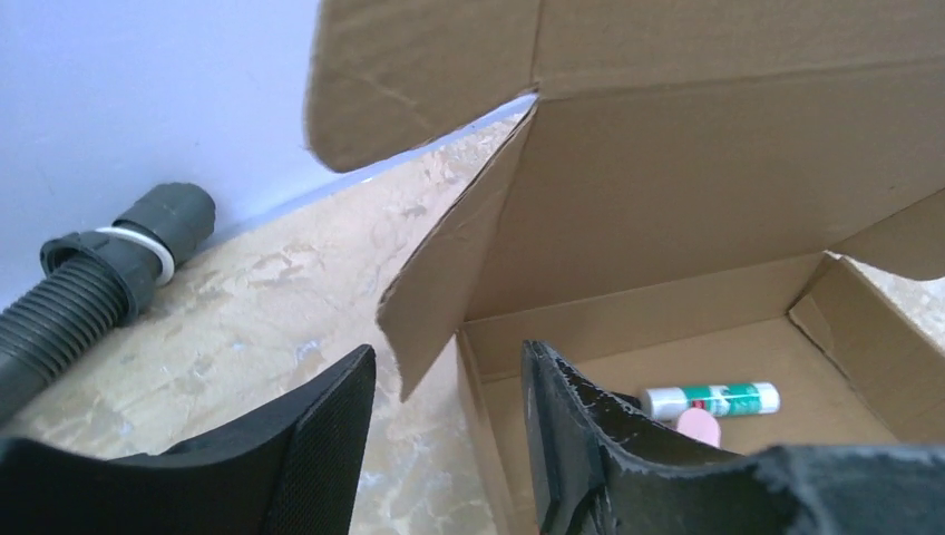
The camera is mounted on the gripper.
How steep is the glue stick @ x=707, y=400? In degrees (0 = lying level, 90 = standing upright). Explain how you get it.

Ends: left x=641, y=401; right x=779, y=398
Axis, right to left (right, down, forward): [-0.99, -0.03, -0.12]
Up: [0.02, -0.70, -0.71]
Result: 5°

